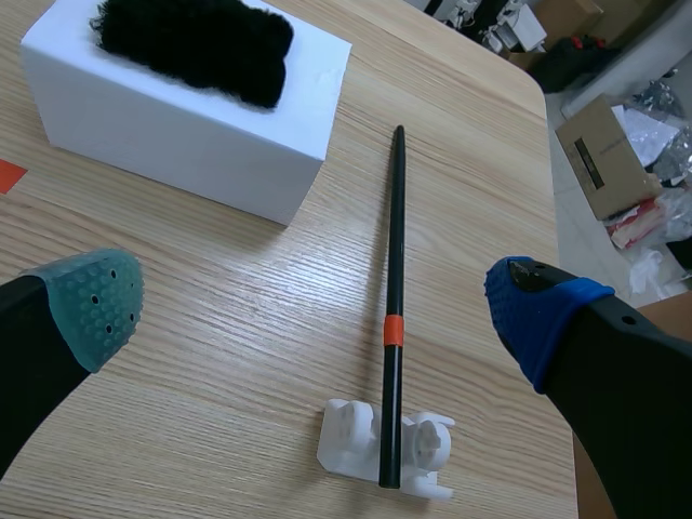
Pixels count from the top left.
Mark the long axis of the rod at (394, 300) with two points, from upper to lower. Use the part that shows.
(399, 125) and (388, 488)
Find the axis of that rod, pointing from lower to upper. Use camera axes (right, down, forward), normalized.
[0.10, -0.80, 0.59]
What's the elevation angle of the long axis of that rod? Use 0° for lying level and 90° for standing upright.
7°
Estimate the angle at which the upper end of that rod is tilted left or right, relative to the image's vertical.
right by 2°
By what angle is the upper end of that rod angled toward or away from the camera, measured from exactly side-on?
away from the camera by 37°
